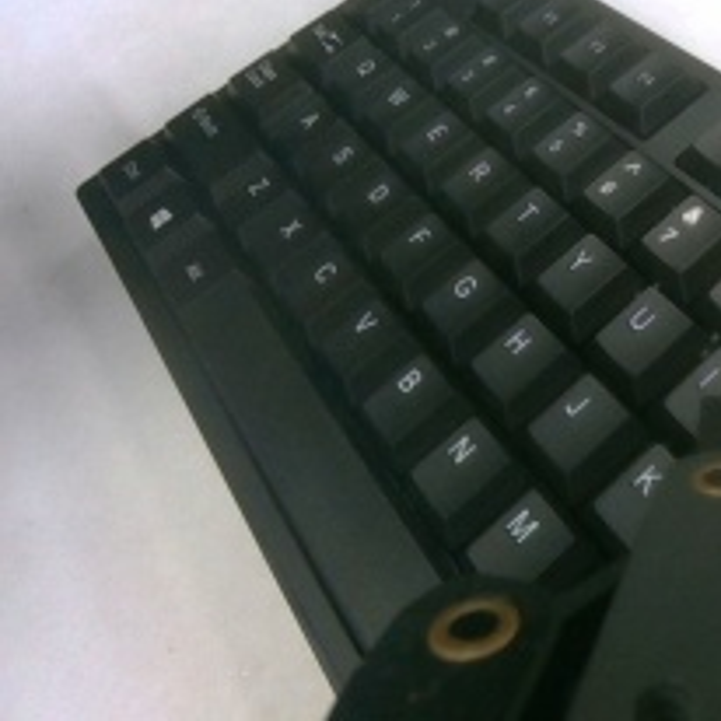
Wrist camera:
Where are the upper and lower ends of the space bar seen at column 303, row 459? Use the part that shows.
column 199, row 289 and column 402, row 622
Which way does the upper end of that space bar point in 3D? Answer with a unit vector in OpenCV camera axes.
[-0.40, -0.59, 0.70]
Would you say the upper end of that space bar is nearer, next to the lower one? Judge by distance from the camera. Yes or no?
no
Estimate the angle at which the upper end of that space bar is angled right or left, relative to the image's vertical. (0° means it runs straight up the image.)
left by 31 degrees
